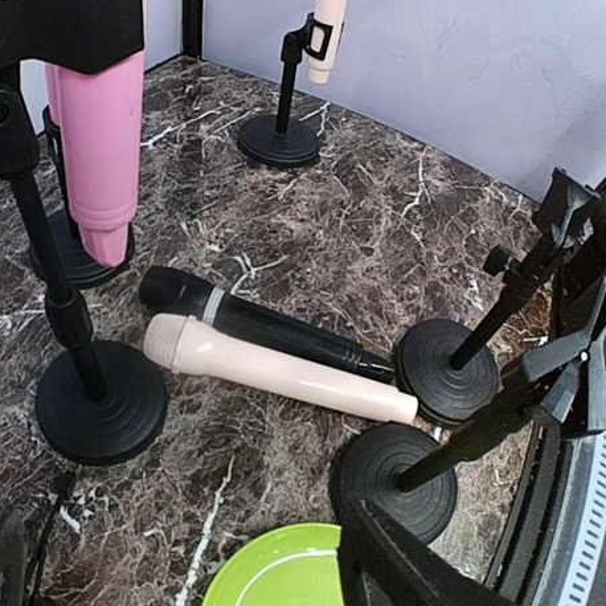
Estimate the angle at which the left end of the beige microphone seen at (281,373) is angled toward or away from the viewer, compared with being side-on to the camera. 11° toward
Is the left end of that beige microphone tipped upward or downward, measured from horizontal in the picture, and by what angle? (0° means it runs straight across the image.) 17° up
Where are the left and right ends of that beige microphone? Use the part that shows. (147,331) and (416,412)
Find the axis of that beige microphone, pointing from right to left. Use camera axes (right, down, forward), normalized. [-0.94, -0.29, -0.17]
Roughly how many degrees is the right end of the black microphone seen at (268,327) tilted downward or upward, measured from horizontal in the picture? 21° down
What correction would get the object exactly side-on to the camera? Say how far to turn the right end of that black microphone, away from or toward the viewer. turn it 1° toward the viewer
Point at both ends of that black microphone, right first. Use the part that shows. (394,376) and (143,278)
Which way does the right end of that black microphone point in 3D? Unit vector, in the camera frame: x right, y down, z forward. [0.93, 0.36, 0.07]
